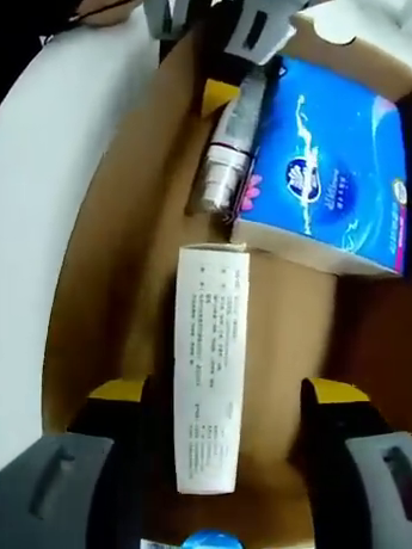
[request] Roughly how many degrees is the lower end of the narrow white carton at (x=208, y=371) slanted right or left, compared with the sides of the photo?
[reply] 3° left
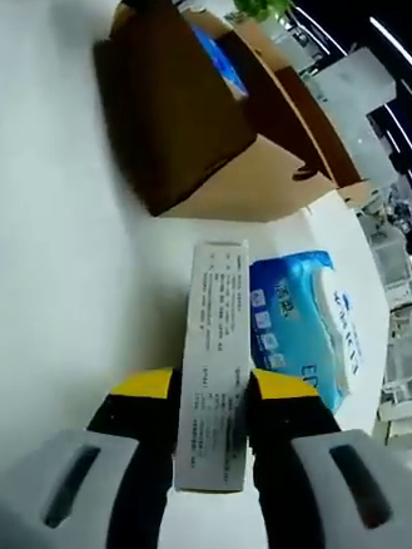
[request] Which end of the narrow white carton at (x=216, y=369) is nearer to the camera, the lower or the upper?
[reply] the lower end
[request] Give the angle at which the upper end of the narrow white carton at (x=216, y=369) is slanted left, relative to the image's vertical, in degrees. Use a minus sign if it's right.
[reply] -2
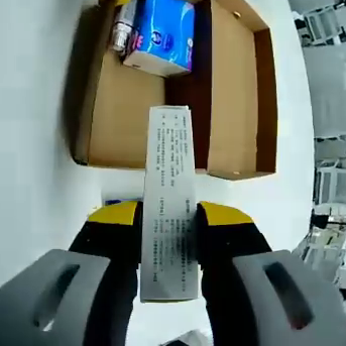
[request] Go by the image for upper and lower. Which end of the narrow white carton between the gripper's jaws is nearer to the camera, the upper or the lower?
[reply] the lower end
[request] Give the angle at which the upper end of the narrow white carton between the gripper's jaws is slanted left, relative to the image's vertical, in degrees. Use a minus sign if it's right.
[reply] 0
